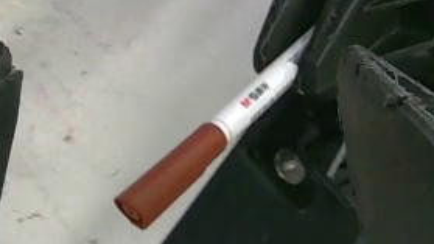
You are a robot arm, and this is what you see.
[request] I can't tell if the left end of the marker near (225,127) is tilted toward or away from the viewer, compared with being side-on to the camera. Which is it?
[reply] toward
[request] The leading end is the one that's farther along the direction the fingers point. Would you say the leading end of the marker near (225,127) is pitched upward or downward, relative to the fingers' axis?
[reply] down
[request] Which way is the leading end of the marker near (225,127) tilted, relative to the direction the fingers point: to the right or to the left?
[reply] right
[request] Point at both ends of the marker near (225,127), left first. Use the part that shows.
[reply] (127,219) and (319,38)
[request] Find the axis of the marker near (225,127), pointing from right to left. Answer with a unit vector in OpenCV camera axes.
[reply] (-0.55, 0.50, -0.67)
